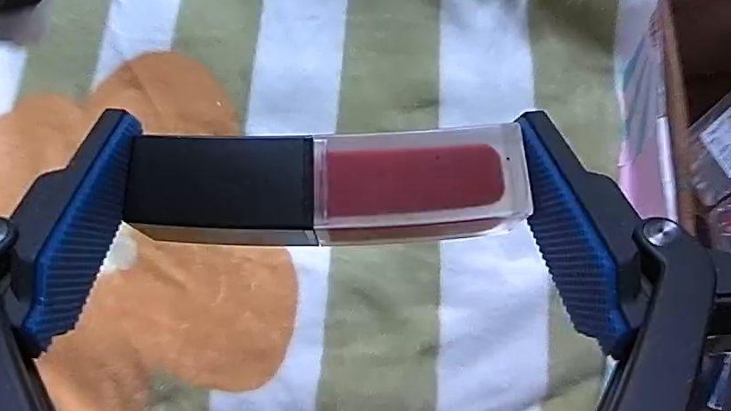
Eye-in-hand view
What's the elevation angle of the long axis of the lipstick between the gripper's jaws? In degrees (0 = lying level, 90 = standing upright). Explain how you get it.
Ends: left <123, 187>; right <529, 176>
Axis, right to left (right, down, forward): (-1.00, 0.04, -0.02)
Up: (-0.01, -0.16, -0.99)
Result: 1°
